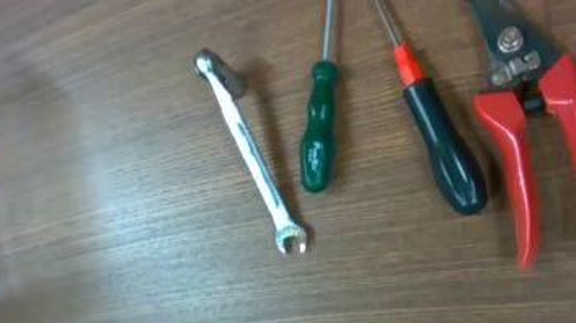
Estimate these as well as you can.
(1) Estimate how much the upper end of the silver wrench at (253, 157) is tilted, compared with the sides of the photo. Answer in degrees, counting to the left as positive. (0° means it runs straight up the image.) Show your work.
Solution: Ends: upper (206, 48); lower (296, 255)
Result: 24
